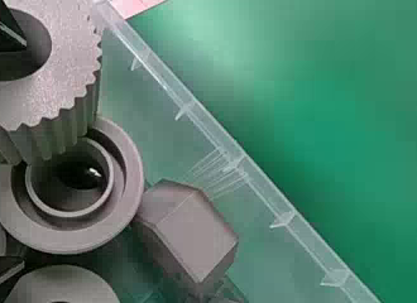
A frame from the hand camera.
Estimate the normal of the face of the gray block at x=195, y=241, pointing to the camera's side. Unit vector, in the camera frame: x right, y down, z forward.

[0.36, -0.35, -0.86]

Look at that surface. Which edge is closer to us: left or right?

The left edge.

